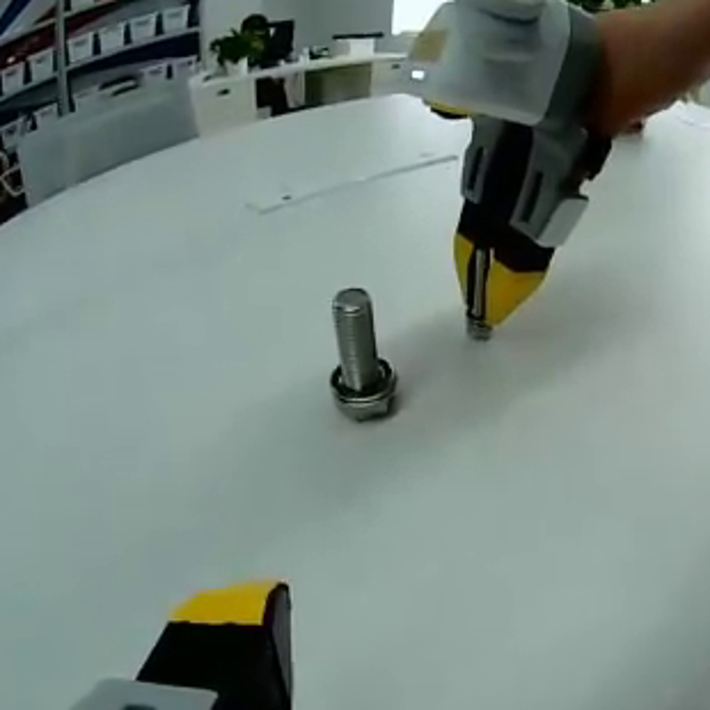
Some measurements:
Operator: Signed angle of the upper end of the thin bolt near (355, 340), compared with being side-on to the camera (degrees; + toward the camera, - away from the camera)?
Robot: 32
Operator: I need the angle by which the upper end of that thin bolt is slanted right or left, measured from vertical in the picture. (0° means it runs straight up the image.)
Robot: 7° left
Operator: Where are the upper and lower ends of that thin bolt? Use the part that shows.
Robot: (350, 289) and (362, 392)
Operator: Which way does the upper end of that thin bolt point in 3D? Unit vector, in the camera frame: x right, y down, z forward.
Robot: (-0.12, -0.83, -0.55)
